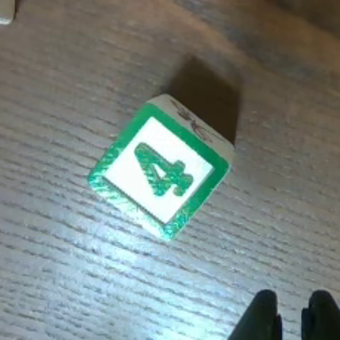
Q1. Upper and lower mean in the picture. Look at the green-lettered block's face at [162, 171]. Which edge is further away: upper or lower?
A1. Lower.

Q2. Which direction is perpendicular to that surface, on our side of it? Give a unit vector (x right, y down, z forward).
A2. [-0.16, 0.22, -0.96]

